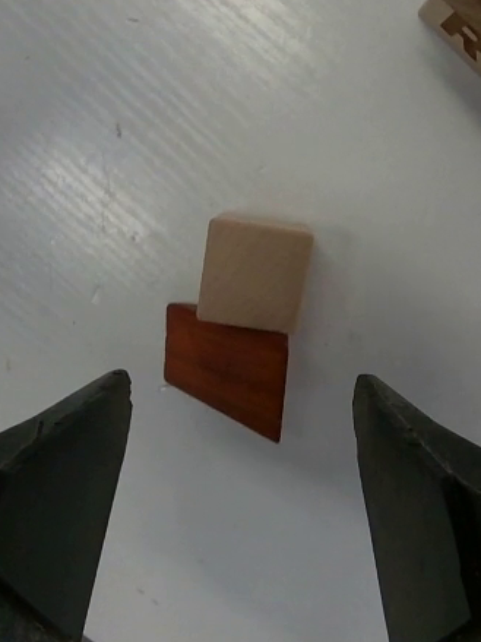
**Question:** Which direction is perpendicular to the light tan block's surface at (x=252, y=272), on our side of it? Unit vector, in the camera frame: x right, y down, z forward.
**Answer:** [-0.04, 0.20, -0.98]

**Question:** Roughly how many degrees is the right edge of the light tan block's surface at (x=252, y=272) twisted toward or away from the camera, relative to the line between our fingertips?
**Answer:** 0°

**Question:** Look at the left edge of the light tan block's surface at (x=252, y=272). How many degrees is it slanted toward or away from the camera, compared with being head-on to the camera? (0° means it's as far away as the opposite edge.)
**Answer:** 1° away

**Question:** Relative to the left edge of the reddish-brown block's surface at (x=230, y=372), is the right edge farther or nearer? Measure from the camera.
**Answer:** Nearer

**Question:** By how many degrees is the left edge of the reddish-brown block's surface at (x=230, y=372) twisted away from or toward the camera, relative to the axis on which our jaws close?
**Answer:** 45° away

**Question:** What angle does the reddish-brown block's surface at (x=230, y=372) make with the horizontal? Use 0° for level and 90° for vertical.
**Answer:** 43°

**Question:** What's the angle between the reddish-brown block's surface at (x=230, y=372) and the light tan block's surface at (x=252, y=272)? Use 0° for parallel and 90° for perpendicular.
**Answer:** 45°

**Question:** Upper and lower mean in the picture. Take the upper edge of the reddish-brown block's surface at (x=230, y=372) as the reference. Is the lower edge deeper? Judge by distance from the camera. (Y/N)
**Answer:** Y

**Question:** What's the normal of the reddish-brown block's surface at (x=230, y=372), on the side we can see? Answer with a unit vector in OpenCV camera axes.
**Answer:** [-0.74, 0.11, -0.67]

